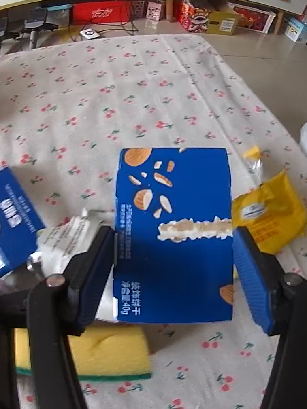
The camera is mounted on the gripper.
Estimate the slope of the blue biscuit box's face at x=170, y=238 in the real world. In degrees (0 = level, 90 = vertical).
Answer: 16°
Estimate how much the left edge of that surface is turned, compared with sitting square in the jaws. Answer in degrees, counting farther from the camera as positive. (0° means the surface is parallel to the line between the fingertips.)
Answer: -1
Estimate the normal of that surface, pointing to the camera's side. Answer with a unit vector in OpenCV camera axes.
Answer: (-0.04, -0.20, -0.98)
